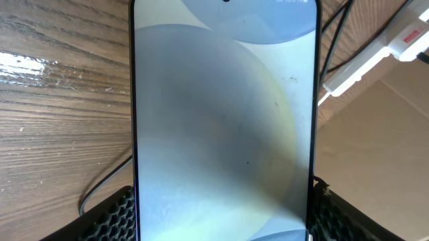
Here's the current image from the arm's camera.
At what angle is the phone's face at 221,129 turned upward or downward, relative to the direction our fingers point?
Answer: 15° upward
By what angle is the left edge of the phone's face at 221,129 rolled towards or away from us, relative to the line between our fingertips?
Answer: 3° towards us
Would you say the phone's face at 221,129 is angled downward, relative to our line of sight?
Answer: yes
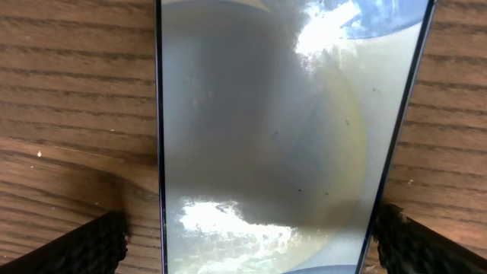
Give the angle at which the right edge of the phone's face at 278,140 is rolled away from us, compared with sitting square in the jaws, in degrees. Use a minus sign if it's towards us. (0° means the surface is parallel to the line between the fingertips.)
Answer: -3
